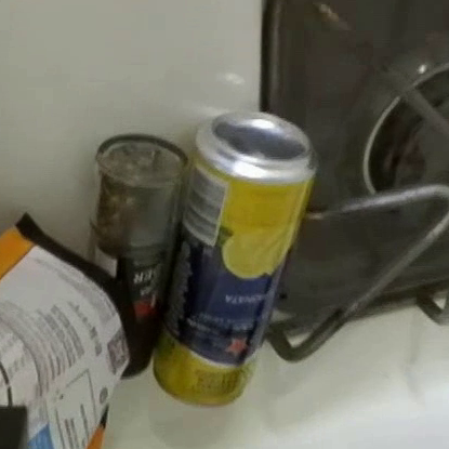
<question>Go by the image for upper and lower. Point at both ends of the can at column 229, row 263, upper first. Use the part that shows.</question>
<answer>column 268, row 114 and column 194, row 403</answer>
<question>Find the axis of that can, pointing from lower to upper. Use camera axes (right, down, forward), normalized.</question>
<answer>x=0.19, y=-0.85, z=-0.49</answer>
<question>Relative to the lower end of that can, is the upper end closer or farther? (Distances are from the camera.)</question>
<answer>Closer.</answer>
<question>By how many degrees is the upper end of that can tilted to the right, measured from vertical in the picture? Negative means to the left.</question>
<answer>14</answer>
